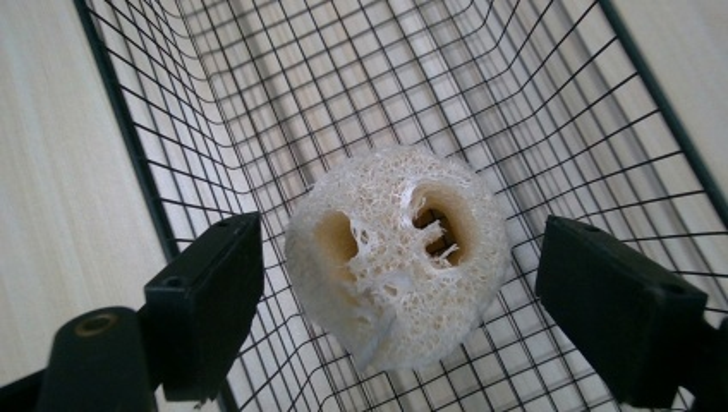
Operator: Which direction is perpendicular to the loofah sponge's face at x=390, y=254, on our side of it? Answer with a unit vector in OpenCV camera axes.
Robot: [-0.10, -0.24, -0.97]
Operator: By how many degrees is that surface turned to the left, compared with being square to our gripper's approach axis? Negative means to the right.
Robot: 7
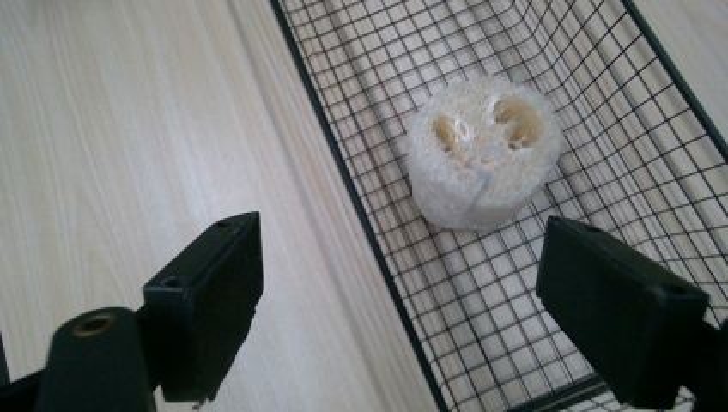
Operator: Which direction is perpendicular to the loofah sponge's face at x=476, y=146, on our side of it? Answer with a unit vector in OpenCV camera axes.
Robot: [-0.10, -0.36, -0.93]
